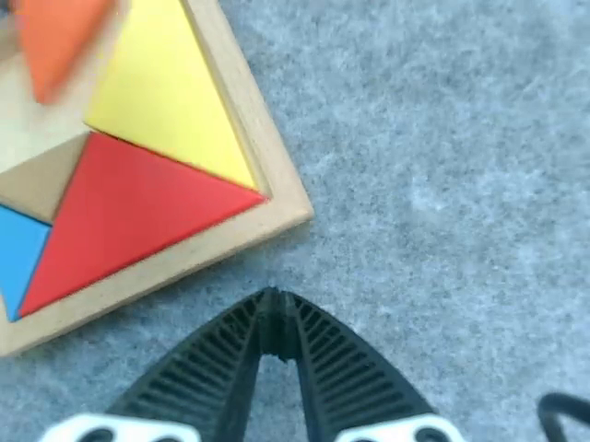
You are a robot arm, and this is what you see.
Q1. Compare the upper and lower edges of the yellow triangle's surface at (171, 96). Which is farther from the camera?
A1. the upper edge

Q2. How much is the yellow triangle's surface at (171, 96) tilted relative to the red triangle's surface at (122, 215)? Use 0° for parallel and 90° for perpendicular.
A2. 1°

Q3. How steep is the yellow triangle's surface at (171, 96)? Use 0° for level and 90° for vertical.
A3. 1°

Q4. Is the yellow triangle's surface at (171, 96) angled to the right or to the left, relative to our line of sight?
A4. to the left

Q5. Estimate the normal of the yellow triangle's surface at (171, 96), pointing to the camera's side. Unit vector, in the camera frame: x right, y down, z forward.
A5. (-0.17, -0.13, -0.98)

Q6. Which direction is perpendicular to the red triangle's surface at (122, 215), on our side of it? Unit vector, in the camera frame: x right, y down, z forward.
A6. (-0.17, -0.12, -0.98)

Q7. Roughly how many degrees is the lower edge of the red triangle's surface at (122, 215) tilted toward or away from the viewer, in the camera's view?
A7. 9° toward the viewer

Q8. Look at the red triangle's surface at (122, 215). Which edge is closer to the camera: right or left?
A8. the right edge

